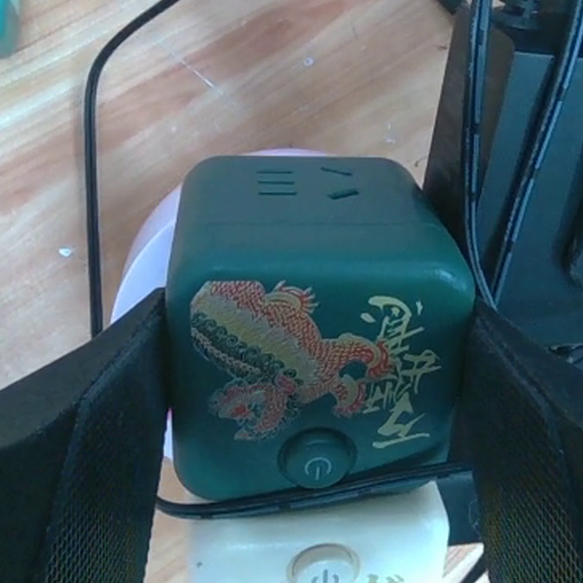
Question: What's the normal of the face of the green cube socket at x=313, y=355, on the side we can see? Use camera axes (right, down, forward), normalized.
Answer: [0.11, 0.39, -0.92]

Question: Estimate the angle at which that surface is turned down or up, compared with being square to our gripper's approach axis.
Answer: Up by 34°

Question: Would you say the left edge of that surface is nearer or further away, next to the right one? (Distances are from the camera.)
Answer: Nearer

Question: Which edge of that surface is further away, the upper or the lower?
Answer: Lower

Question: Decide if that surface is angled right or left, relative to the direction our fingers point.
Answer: Right

